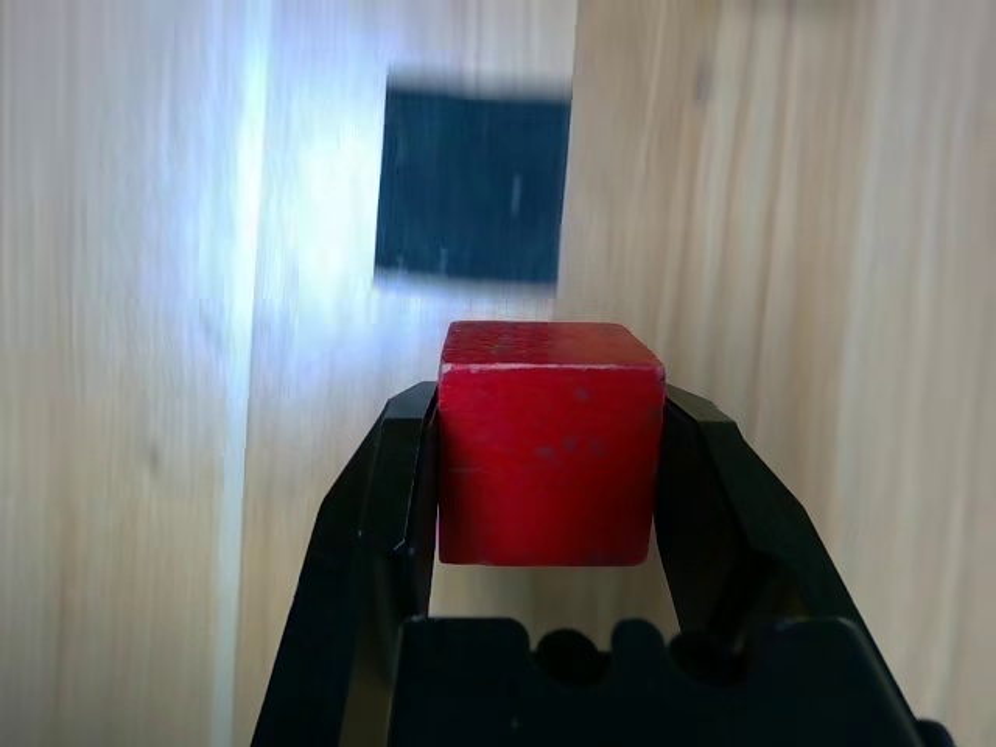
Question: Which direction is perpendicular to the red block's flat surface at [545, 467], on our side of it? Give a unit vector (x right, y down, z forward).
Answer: (0.02, 0.28, -0.96)

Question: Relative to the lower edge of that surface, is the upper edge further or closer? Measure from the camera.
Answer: closer

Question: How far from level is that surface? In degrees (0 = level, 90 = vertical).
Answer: 13 degrees

